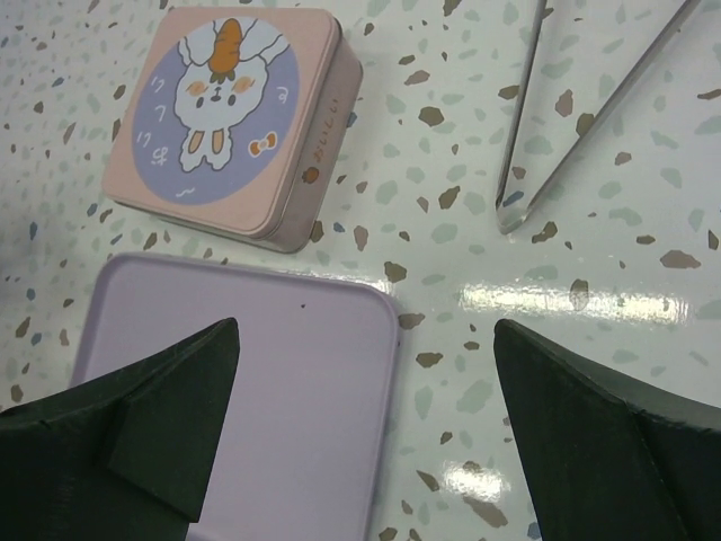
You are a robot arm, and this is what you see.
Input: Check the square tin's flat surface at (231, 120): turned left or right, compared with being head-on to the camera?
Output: Left.
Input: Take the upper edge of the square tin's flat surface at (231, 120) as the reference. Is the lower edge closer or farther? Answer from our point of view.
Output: Closer.
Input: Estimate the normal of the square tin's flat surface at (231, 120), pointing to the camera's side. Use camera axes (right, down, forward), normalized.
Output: x=-0.35, y=-0.19, z=-0.92
